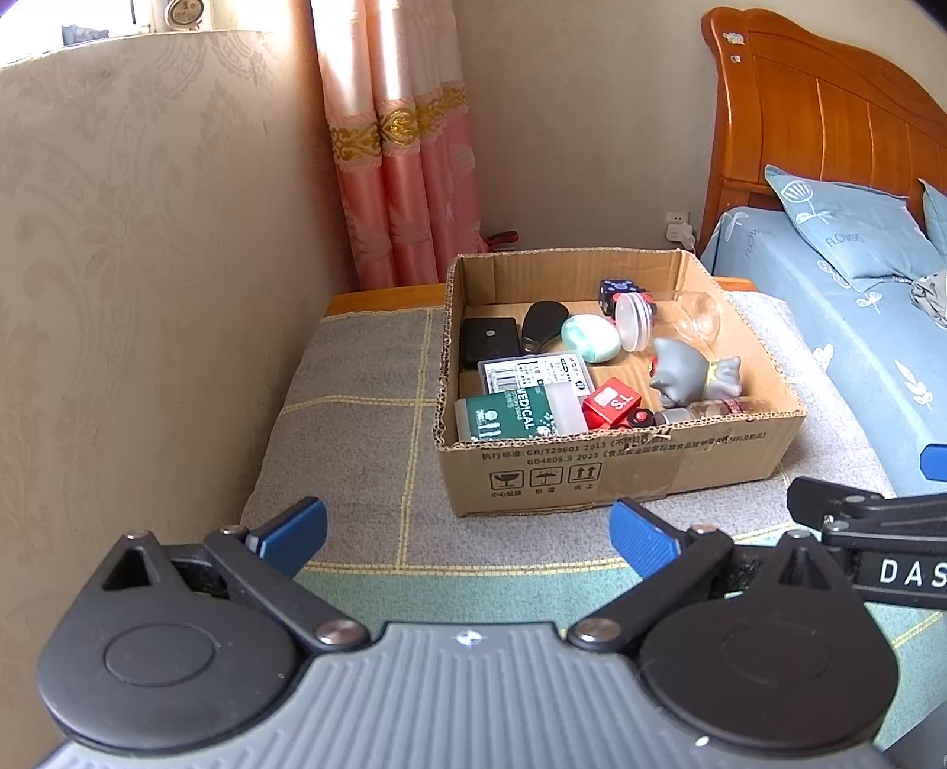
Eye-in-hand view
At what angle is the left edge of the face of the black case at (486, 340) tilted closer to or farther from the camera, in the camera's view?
5 degrees farther.
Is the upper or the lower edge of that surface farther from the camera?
Upper.
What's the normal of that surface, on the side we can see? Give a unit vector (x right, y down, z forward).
x=-0.07, y=-0.74, z=-0.67
